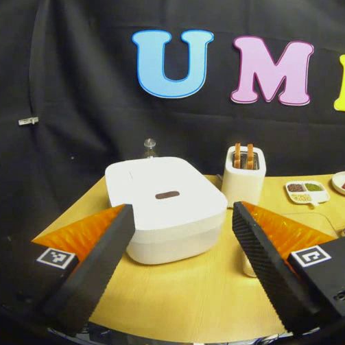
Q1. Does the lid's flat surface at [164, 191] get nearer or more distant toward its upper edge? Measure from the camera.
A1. More distant.

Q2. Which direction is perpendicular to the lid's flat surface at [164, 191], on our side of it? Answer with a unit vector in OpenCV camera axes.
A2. x=-0.02, y=-0.87, z=-0.49

